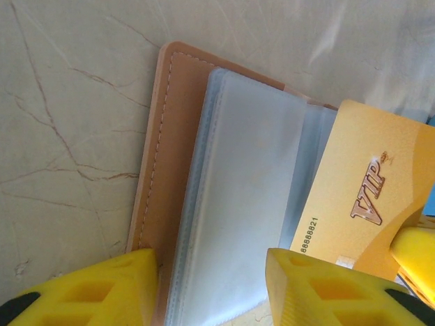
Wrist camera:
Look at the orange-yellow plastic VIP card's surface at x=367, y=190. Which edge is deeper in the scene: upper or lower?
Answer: lower
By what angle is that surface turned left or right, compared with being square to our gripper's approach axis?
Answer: 1° left
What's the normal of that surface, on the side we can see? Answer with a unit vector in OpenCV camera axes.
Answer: x=0.03, y=0.17, z=-0.98
